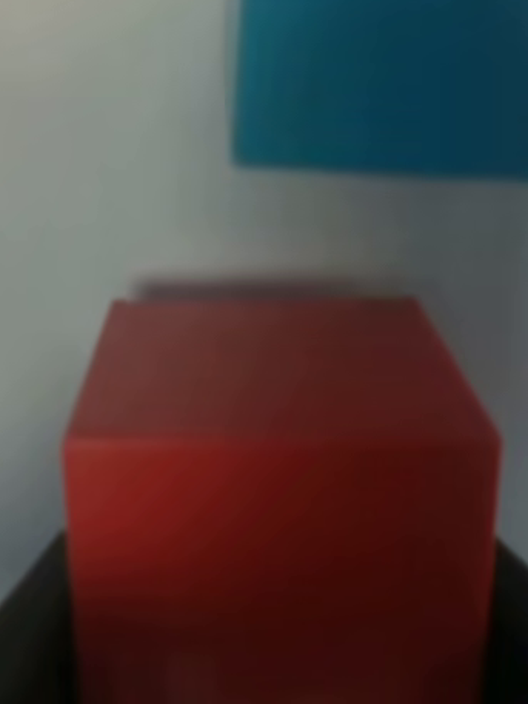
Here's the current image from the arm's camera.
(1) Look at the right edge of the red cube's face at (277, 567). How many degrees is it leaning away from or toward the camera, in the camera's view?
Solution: Away from the camera by 4 degrees.
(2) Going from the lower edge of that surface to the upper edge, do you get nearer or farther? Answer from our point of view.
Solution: Nearer.
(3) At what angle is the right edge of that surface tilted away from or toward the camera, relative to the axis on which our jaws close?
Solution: Toward the camera by 1 degree.
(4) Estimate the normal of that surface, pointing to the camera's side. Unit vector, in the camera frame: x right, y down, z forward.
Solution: [0.05, 0.33, -0.94]
